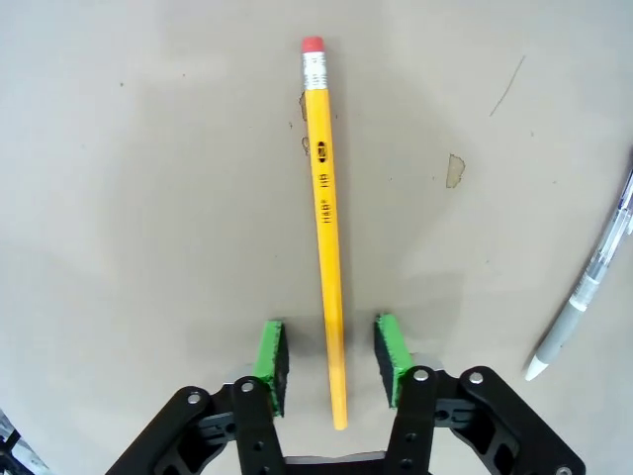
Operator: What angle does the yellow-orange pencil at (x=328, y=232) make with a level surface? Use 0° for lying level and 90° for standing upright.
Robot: 0°
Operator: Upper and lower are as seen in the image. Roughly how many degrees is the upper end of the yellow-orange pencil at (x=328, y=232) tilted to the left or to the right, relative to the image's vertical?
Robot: to the left by 4°
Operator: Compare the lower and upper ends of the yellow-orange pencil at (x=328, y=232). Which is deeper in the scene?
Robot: the lower end
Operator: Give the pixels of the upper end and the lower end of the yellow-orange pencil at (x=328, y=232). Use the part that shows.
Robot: (x=313, y=36) and (x=340, y=429)
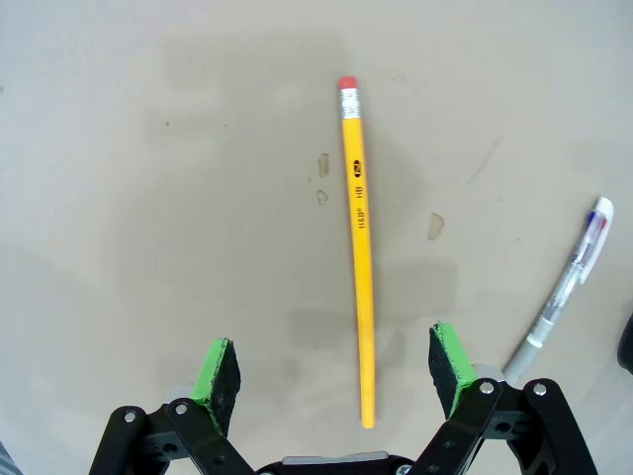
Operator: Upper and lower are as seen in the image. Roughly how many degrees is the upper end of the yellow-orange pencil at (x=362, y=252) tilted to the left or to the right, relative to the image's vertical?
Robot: to the left by 4°
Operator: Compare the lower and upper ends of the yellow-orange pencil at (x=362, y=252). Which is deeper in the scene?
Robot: the lower end
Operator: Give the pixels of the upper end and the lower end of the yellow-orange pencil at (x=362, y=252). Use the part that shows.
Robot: (x=347, y=76) and (x=369, y=428)
